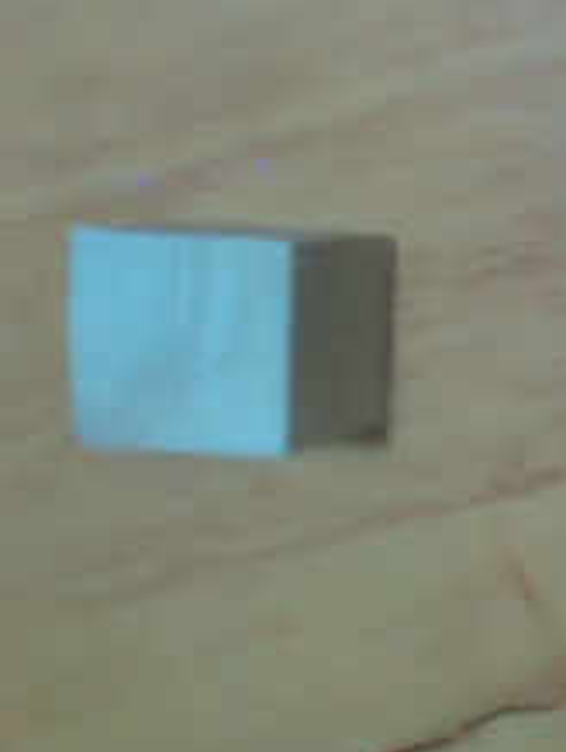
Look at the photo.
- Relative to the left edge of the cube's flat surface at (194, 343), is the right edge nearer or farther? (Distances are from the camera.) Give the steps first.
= Normal (right, down, forward): [-0.44, 0.12, -0.89]
Result: nearer
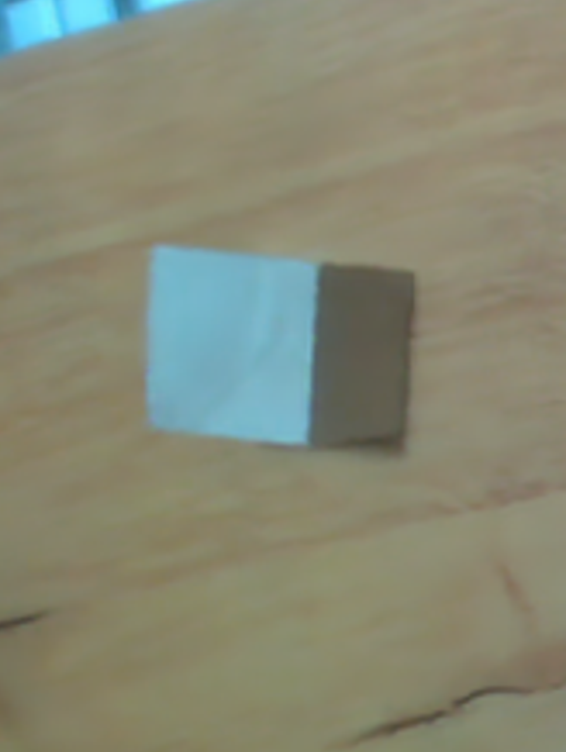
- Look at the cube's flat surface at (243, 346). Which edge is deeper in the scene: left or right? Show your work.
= Normal (right, down, forward): [-0.50, 0.04, -0.86]
Result: the left edge
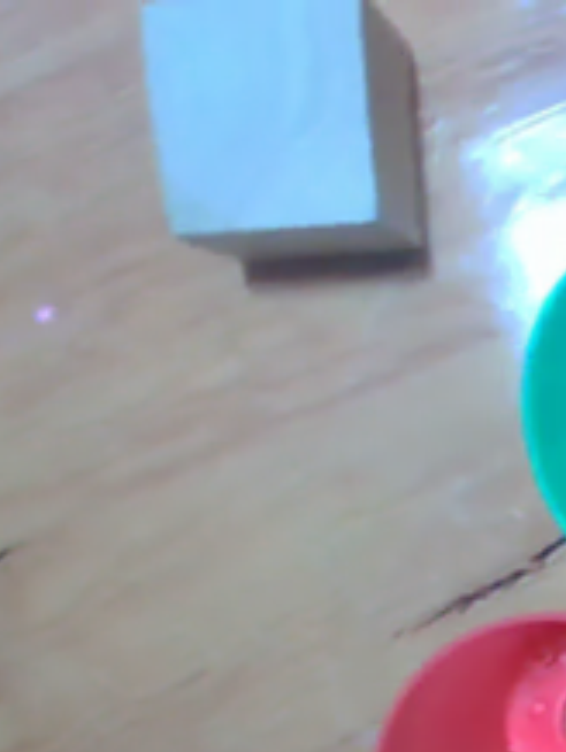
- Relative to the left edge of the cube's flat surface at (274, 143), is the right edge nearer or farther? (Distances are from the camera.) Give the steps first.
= Normal (right, down, forward): [-0.28, -0.01, -0.96]
Result: nearer
